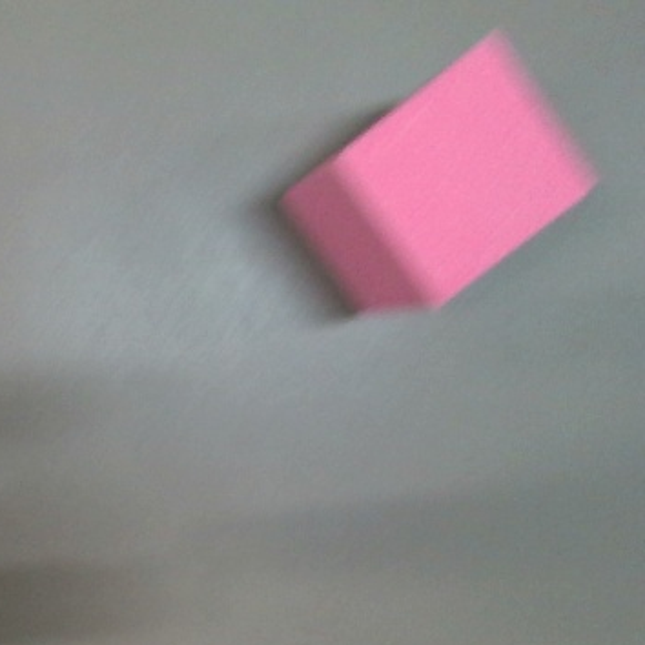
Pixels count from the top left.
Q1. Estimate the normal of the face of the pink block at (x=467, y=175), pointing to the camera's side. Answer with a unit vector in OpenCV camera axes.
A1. (0.29, -0.03, -0.96)

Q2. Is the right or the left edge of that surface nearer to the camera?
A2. left

